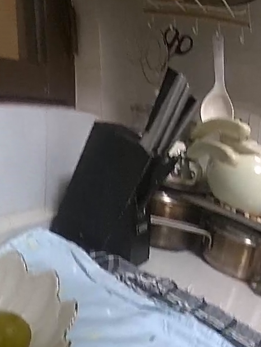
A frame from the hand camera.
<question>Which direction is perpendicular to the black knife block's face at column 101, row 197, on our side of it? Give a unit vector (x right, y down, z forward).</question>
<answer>x=-0.42, y=0.10, z=-0.90</answer>
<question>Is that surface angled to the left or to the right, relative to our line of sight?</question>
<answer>left</answer>
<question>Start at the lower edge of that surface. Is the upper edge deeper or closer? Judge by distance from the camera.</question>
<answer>closer</answer>
